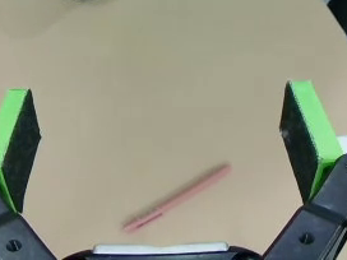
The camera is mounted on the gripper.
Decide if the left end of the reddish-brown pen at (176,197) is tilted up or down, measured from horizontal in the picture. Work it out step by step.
Ends: left (122,229); right (228,164)
Result: down

